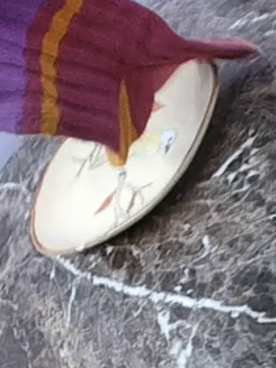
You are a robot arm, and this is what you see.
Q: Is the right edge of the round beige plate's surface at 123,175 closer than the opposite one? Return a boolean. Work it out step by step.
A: Normal (right, down, forward): (-0.63, -0.58, -0.52)
Result: True
